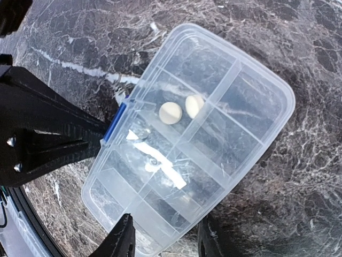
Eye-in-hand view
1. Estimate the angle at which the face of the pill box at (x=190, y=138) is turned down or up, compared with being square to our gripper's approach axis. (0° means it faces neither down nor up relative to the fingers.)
24 degrees up
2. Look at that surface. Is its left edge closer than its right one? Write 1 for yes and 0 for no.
0
